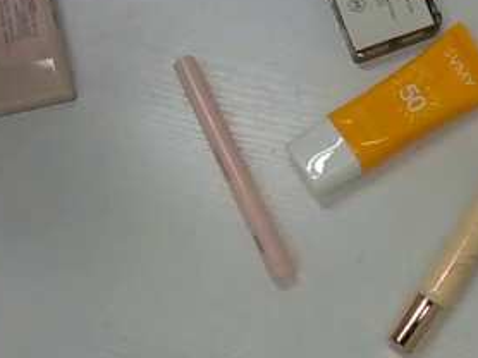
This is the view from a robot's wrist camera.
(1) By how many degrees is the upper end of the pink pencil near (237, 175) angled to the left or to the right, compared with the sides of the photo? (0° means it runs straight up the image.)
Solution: Left by 25°.
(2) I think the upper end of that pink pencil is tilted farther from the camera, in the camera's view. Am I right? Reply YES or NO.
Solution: YES
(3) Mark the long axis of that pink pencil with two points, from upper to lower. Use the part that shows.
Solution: (181, 57) and (288, 282)
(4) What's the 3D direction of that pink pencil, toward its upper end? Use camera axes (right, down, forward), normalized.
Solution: x=-0.40, y=-0.86, z=0.31
